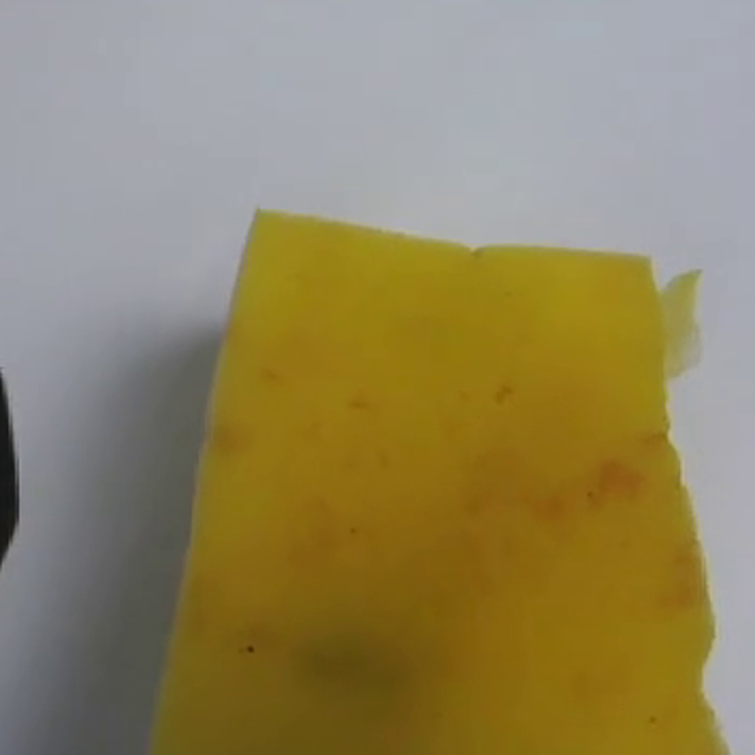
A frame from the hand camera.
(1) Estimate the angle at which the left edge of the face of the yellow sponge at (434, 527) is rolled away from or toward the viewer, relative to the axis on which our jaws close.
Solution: toward by 6°
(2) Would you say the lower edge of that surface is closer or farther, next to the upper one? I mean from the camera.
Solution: closer
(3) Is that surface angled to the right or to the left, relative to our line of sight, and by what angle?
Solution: right by 8°
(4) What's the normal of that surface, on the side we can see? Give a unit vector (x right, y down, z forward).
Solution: x=0.08, y=-0.37, z=-0.93
